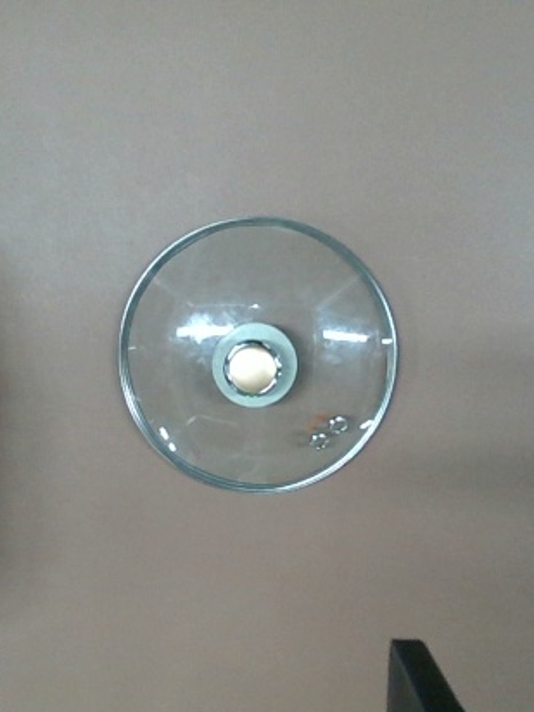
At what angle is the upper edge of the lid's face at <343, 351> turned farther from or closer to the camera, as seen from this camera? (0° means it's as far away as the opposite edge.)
6 degrees closer.

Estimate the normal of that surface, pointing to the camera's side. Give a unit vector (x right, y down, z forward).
x=-0.04, y=0.10, z=-0.99

